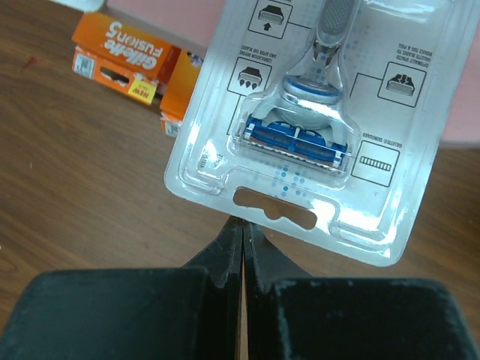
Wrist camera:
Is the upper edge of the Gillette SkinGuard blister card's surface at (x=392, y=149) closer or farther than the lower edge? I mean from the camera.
Farther
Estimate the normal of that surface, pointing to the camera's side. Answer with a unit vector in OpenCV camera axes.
[-0.08, -0.08, -0.99]
